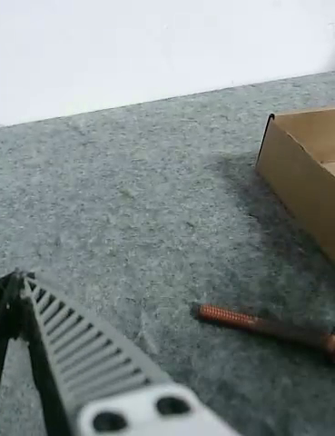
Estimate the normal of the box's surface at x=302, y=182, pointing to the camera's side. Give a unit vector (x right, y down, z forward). x=-0.96, y=0.08, z=-0.25
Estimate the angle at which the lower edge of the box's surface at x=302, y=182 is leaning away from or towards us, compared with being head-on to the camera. Away by 7°.
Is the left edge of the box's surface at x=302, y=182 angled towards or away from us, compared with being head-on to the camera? Away.
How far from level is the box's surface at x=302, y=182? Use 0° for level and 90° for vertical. 90°.
